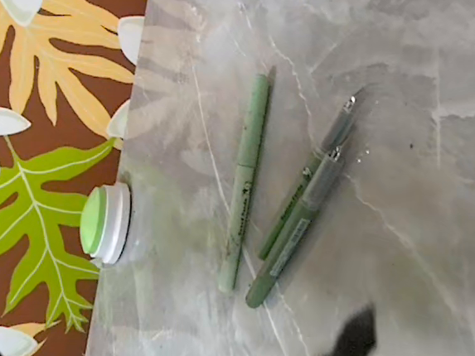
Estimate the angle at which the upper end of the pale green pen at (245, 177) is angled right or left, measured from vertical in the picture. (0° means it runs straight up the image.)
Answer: 9 deg right
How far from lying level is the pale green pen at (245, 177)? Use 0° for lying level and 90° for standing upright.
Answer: 2 deg
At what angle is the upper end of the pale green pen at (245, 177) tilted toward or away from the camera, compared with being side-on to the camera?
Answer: 4 deg toward
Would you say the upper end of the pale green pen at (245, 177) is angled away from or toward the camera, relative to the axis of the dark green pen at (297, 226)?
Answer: away
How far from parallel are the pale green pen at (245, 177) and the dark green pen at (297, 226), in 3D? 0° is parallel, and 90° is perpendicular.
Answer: 32 deg
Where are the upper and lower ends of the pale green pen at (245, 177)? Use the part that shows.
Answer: (264, 65) and (226, 292)
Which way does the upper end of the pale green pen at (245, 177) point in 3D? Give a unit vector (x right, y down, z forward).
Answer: [0.17, -0.98, -0.07]
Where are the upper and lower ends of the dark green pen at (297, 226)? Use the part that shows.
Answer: (342, 147) and (250, 307)
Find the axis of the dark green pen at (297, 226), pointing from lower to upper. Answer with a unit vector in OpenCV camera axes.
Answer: [0.40, -0.76, -0.51]
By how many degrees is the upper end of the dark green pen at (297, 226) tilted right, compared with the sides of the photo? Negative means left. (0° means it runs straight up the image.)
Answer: 30
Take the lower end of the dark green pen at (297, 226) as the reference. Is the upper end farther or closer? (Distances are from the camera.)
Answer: closer
